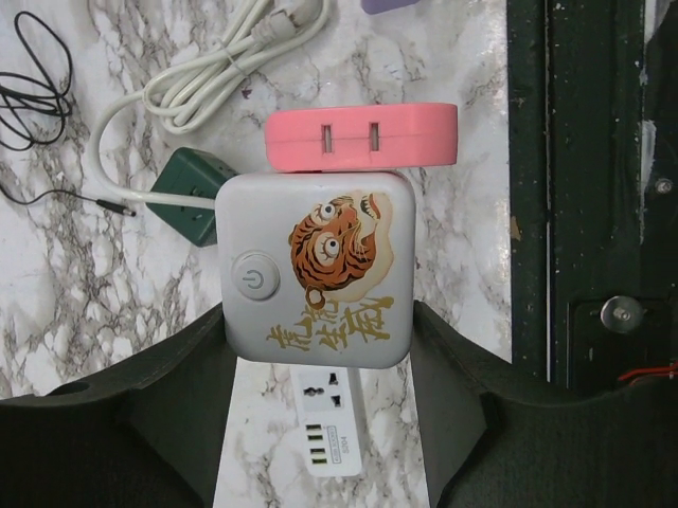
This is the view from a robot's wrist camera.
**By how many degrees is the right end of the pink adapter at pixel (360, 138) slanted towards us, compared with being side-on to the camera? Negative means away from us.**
10

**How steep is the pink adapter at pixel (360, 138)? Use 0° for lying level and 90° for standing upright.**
3 degrees

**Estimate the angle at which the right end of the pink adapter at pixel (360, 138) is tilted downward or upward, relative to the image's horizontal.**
Upward by 1 degree

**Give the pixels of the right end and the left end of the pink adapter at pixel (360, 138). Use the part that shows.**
(457, 137) and (265, 141)

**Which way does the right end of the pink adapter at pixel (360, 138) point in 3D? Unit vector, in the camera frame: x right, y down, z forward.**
(0.98, 0.04, -0.21)

